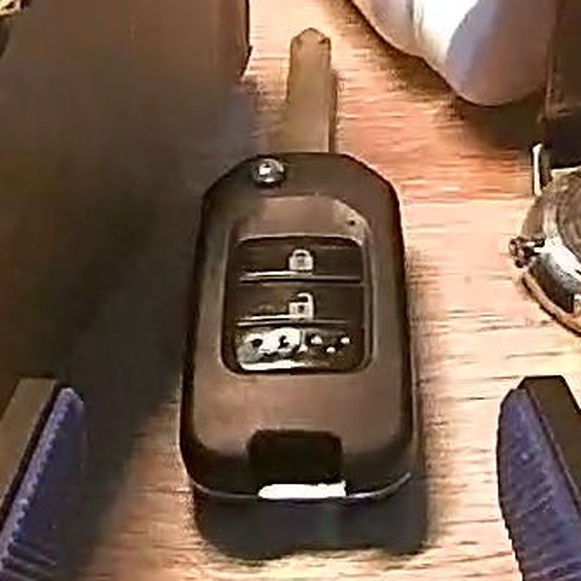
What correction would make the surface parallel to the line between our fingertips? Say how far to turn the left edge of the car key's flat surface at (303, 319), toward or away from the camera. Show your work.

Normal (right, down, forward): (-0.01, -0.63, -0.78)
Line between the fingertips: (1.00, 0.00, 0.01)
Result: Turn it 1° toward the camera

